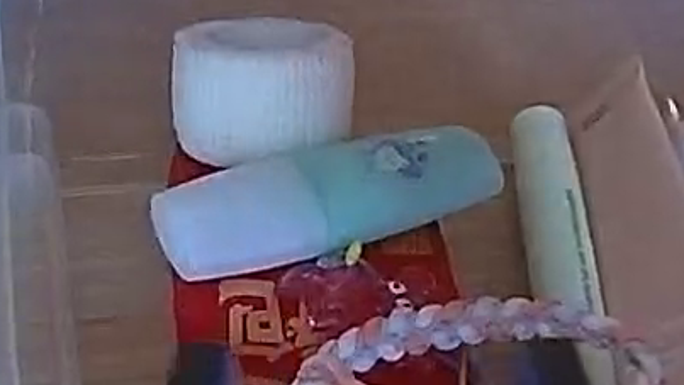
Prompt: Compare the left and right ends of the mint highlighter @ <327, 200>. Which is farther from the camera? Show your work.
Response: Ends: right <498, 155>; left <156, 245>
Axis, left to right (right, down, forward): x=0.85, y=-0.22, z=0.47
Result: Right

